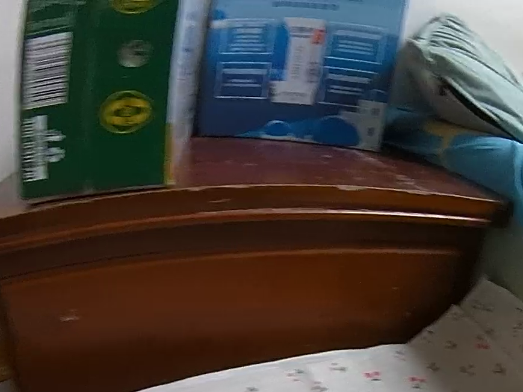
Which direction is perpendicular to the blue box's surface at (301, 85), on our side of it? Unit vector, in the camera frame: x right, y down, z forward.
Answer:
(-0.25, 0.23, -0.94)
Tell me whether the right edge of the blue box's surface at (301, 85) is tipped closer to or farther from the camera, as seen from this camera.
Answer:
closer
